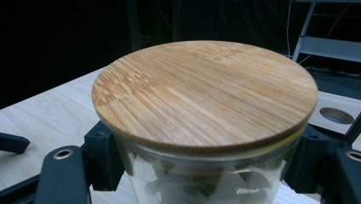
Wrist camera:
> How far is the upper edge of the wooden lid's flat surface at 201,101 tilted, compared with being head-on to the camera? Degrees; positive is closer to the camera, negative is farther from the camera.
-53
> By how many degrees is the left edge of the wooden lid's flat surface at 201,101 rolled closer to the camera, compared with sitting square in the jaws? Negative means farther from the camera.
-3
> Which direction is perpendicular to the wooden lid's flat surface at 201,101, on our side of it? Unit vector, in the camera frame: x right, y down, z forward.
(-0.05, -0.80, -0.60)
